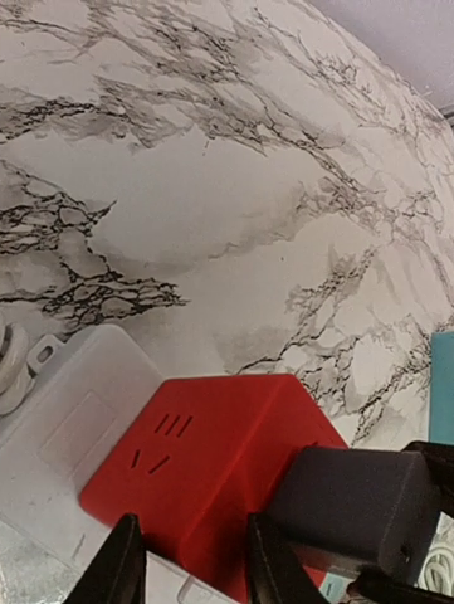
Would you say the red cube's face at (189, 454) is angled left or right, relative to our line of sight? Left.
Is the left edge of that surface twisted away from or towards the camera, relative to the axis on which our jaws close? Away.
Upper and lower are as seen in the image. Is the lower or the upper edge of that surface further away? Upper.
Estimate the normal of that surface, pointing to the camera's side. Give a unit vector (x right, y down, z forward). [-0.56, -0.74, -0.36]
